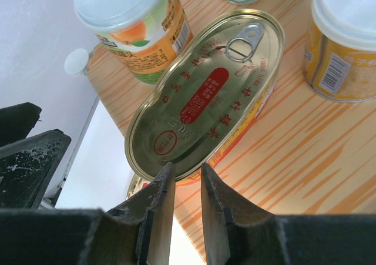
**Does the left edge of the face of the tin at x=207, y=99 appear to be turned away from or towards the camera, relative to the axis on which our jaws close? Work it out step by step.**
Normal (right, down, forward): (-0.30, -0.27, -0.92)
Line between the fingertips: (1.00, 0.00, 0.00)
Result: Away from the camera

